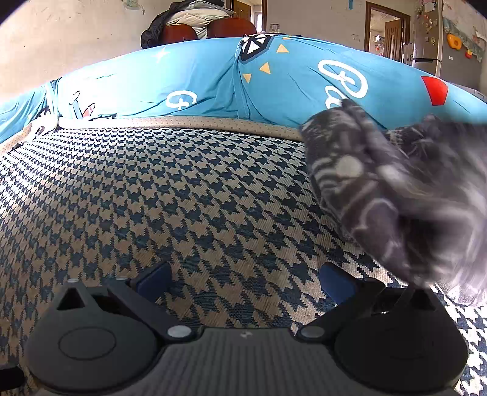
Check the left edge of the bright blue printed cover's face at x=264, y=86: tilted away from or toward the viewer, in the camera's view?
away
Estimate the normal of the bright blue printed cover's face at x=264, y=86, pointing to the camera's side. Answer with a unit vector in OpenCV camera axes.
[-0.32, 0.22, -0.92]
